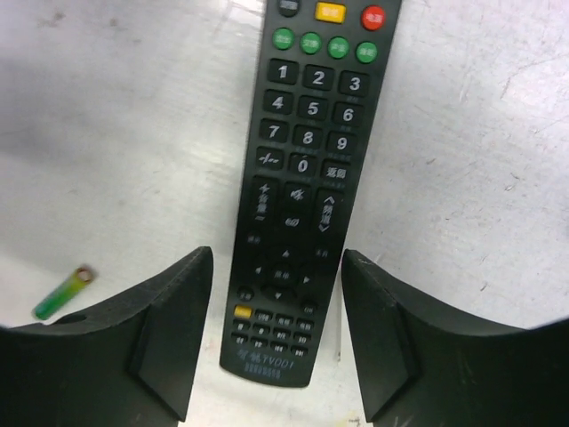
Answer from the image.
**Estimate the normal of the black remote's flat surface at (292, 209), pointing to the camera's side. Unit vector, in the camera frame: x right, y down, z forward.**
x=-0.12, y=0.32, z=-0.94

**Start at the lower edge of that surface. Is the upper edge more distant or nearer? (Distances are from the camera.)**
nearer

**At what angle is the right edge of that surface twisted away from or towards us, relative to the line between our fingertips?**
7 deg towards

